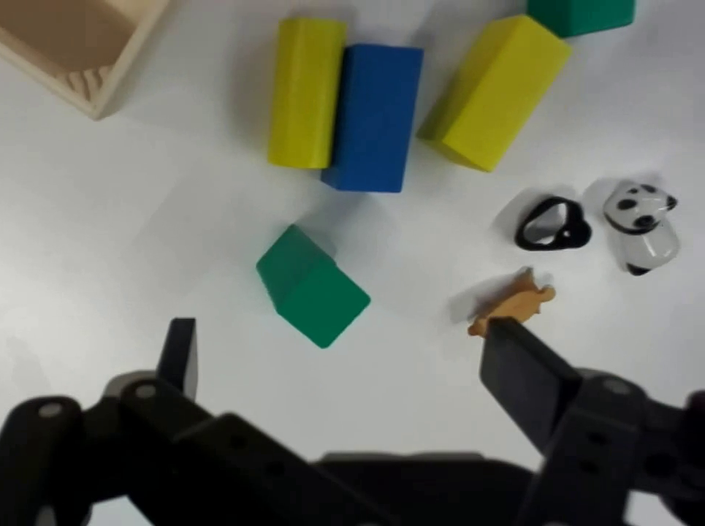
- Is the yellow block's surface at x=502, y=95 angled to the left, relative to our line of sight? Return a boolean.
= False
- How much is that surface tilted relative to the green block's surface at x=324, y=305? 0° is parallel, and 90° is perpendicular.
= 1°
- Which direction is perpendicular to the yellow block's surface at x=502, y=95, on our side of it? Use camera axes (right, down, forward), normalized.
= [0.29, 0.30, -0.91]
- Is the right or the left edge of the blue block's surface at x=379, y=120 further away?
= The right edge
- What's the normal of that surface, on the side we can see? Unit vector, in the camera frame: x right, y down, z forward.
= [0.26, 0.31, -0.91]
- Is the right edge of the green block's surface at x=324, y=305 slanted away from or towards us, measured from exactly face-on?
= Away from us
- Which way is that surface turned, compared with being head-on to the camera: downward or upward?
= Downward
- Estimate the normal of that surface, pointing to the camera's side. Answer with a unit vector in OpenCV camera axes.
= [0.28, 0.28, -0.92]
